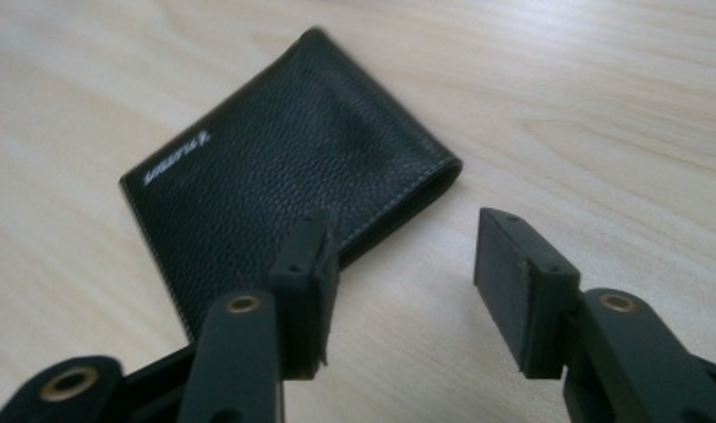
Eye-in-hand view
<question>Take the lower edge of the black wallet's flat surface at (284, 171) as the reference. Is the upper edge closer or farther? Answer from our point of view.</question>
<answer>farther</answer>
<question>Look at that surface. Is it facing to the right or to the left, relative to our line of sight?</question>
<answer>to the left</answer>
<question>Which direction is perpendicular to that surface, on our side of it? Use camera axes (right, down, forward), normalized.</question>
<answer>x=-0.23, y=-0.35, z=-0.91</answer>
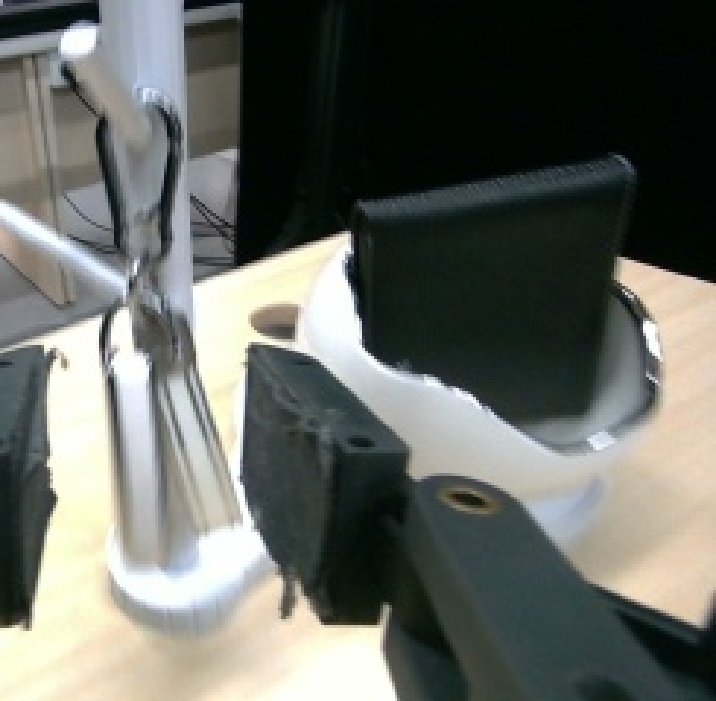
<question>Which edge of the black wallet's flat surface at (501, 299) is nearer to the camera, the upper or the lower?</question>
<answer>the upper edge</answer>
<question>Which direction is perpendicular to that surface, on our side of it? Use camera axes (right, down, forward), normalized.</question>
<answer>x=0.36, y=0.39, z=-0.85</answer>
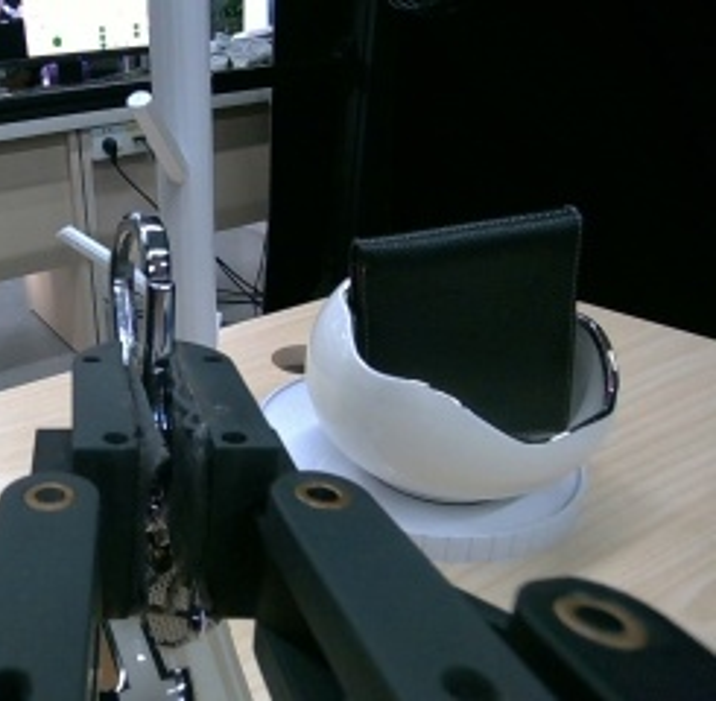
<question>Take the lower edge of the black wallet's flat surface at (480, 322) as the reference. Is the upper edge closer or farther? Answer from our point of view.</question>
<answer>closer</answer>
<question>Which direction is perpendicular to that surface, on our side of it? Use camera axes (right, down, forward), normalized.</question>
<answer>x=0.32, y=0.29, z=-0.90</answer>
